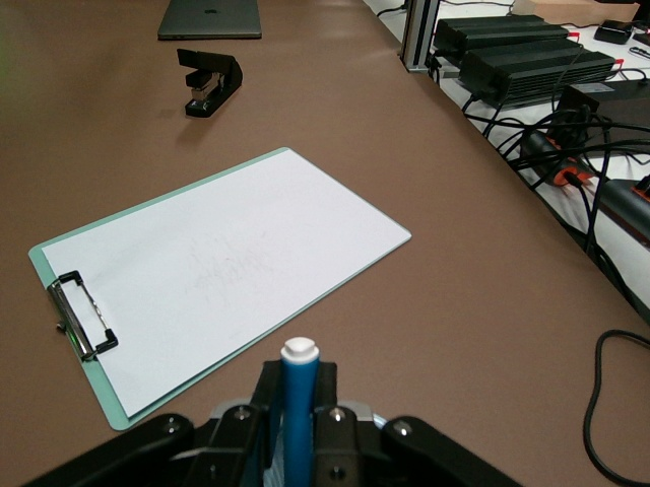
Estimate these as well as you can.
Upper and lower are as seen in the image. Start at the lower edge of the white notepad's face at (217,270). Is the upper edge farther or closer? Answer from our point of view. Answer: Farther
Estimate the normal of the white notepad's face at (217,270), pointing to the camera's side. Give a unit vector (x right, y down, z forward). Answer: (0.05, -0.71, -0.70)
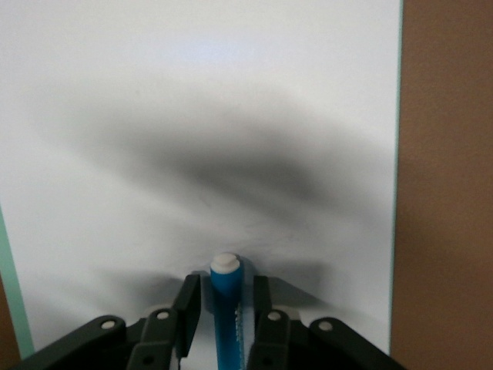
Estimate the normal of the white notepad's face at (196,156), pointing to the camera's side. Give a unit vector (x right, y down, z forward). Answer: (-0.06, 0.20, -0.98)
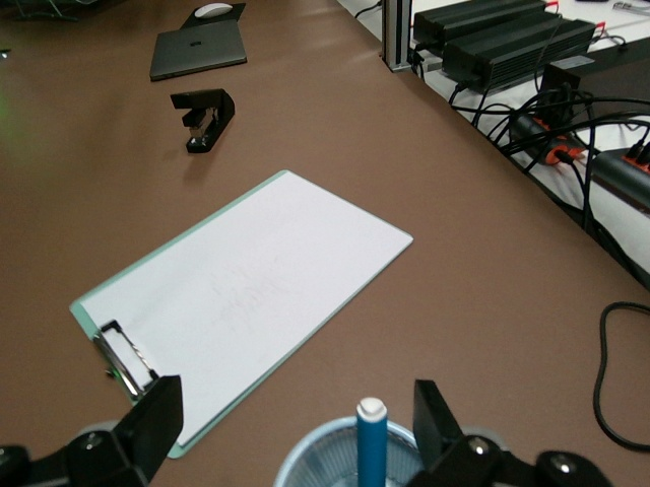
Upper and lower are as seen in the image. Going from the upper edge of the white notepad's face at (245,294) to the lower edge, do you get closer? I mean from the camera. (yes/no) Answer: Yes
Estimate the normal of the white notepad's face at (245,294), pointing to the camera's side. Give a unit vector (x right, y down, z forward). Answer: (-0.10, -0.70, -0.70)
